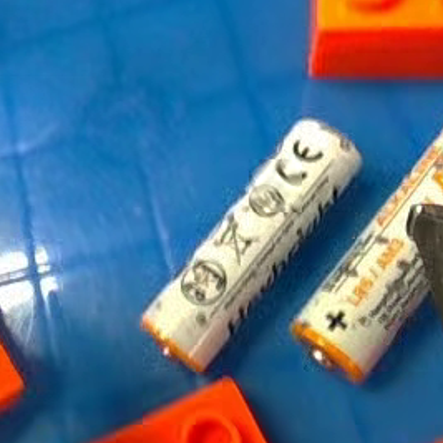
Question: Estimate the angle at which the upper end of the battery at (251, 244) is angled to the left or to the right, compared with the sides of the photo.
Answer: To the right by 39°

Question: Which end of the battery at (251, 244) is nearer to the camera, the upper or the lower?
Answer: The lower end

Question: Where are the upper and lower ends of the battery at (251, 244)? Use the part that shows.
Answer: (340, 133) and (164, 351)

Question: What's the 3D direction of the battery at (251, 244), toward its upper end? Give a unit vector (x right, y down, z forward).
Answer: x=0.61, y=-0.76, z=0.20

